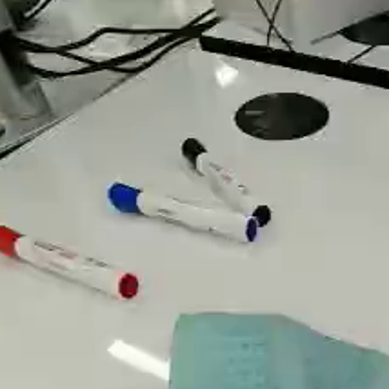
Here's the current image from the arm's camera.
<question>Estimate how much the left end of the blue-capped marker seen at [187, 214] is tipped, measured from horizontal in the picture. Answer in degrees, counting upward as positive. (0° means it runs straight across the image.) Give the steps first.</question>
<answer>Ends: left [108, 195]; right [257, 231]
Result: 14</answer>
